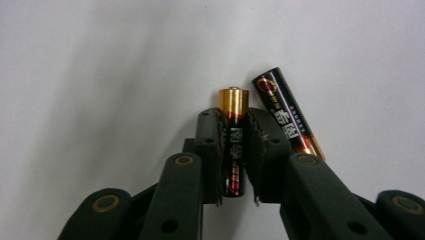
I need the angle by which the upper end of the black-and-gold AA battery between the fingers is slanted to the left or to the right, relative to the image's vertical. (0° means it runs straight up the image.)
0°

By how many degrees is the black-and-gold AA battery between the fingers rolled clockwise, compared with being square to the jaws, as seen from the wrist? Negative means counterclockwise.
0

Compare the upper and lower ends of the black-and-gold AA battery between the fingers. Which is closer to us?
upper

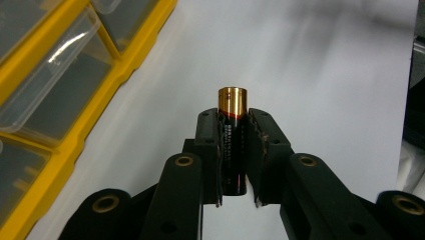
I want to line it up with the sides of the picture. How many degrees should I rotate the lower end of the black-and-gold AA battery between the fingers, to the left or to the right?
0°

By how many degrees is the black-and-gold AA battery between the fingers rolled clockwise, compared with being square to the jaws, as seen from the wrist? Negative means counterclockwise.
1

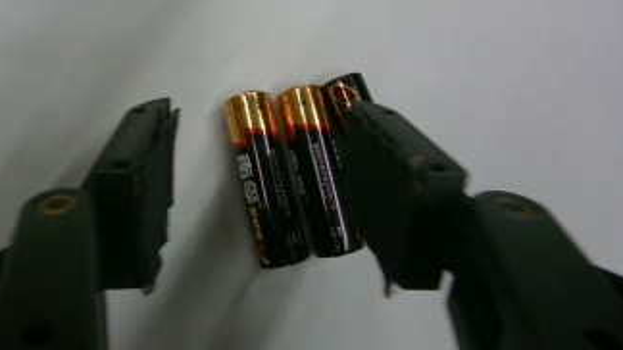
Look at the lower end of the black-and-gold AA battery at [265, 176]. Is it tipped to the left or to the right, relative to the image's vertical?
right

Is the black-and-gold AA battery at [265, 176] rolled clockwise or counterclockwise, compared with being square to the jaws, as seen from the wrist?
CCW

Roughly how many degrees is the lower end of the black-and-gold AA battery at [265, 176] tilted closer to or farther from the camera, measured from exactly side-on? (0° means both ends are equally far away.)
closer by 4°

